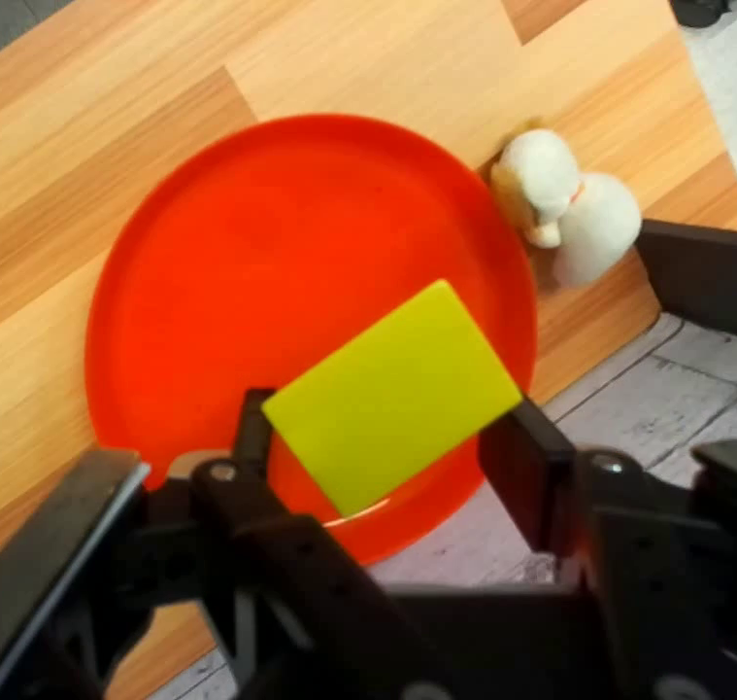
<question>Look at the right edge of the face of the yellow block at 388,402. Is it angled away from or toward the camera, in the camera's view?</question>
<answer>away</answer>
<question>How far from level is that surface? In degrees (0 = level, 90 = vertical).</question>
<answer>11 degrees</answer>
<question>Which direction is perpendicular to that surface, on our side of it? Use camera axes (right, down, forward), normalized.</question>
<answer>x=0.21, y=0.04, z=-0.98</answer>
